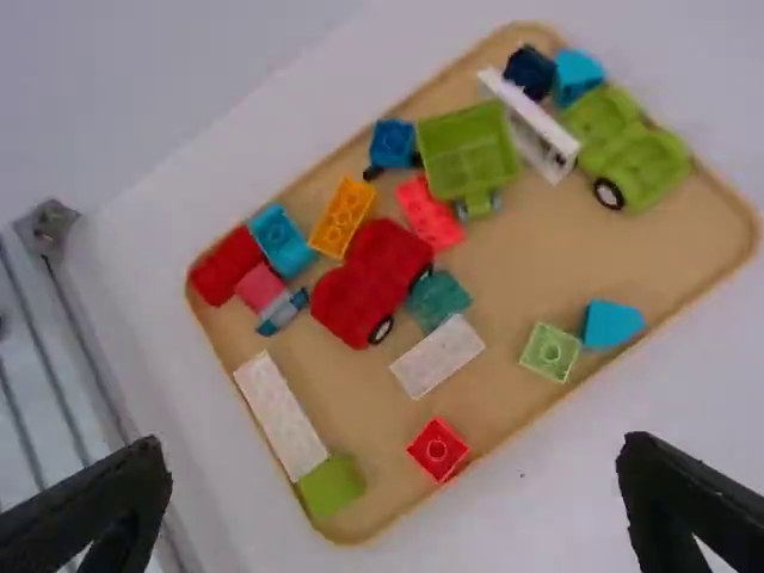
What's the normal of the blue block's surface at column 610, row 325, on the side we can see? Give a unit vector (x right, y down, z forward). x=-0.22, y=-0.26, z=-0.94
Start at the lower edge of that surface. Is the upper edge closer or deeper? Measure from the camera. Deeper
